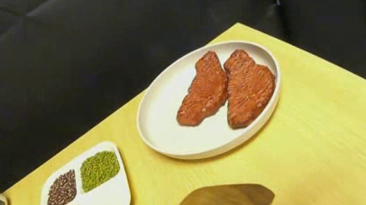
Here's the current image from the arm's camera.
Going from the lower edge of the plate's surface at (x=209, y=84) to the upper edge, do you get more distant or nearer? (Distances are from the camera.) More distant.
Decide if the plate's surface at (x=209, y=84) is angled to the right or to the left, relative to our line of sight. Left.
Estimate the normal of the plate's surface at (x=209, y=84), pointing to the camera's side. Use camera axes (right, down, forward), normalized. [-0.59, -0.57, -0.58]
